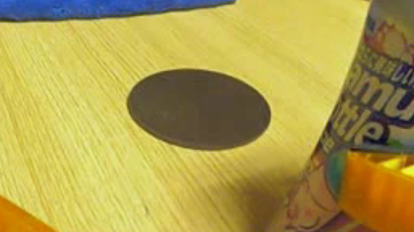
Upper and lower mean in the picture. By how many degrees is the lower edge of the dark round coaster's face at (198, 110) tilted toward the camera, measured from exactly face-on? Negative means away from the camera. 55
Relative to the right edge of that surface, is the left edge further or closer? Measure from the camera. Closer
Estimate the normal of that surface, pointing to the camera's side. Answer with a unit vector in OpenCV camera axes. (0.19, -0.80, -0.57)
